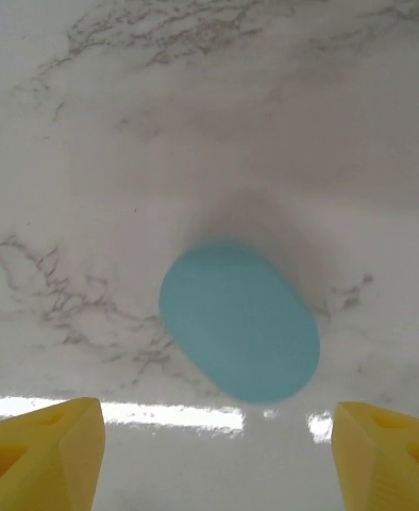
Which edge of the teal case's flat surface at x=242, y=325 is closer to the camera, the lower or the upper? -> the upper edge
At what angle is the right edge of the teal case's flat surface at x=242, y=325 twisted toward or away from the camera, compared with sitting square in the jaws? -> 4 deg toward the camera
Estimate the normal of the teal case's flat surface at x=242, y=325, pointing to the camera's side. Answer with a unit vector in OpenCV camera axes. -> (-0.10, 0.13, -0.99)
